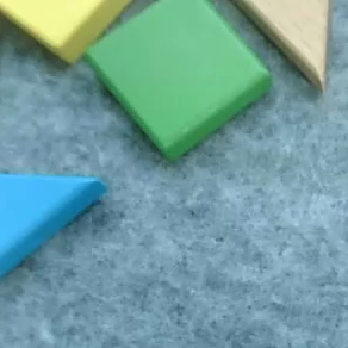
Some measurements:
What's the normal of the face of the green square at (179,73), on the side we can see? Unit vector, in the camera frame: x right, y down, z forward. (-0.28, -0.32, -0.91)
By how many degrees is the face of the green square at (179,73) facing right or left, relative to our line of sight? Left by 17°
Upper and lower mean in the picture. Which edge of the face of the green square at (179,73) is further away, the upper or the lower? Upper
